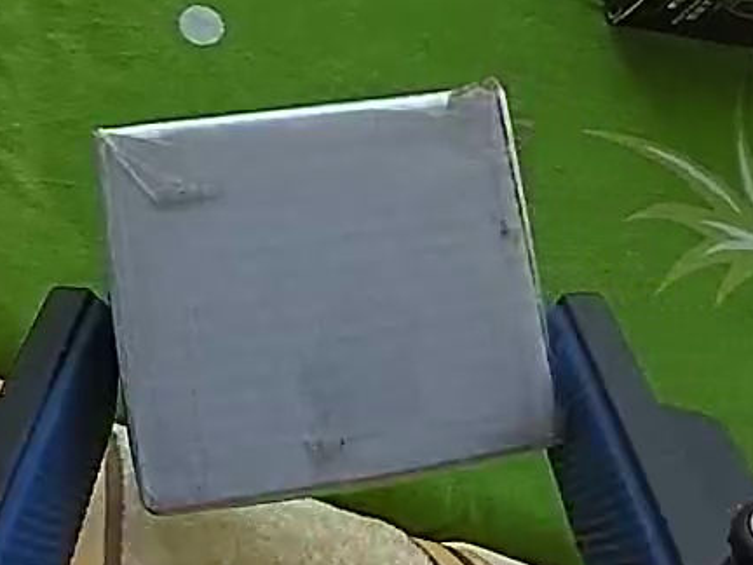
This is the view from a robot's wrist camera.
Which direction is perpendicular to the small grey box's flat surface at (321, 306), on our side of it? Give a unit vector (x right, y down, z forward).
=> x=0.22, y=-0.11, z=-0.97
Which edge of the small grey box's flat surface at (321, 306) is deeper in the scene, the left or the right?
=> right
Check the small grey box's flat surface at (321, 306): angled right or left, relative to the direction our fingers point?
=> right
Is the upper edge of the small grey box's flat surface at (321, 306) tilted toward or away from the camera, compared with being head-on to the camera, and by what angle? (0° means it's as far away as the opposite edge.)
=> 5° away
